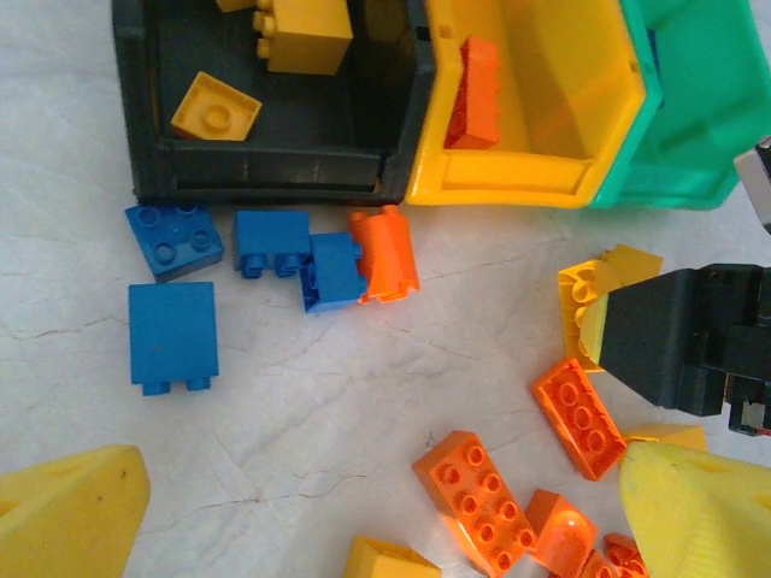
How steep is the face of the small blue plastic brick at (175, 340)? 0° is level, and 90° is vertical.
1 degree
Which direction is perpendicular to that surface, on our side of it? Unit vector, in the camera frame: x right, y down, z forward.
(0.36, -0.20, -0.91)
